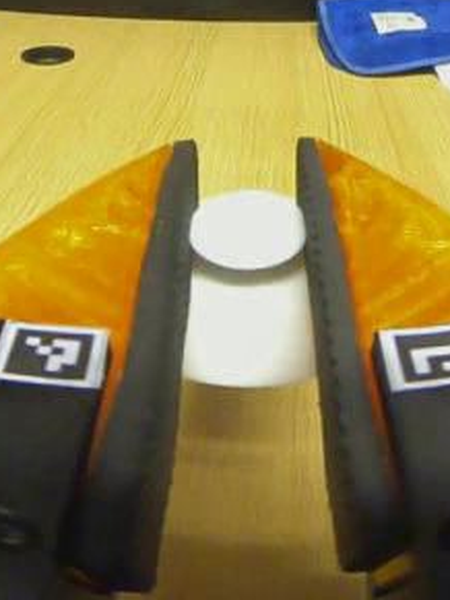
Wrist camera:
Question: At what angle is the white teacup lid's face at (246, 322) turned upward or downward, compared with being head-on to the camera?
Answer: 35° upward

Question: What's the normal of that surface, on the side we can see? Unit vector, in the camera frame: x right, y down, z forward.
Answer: x=-0.02, y=-0.61, z=-0.79

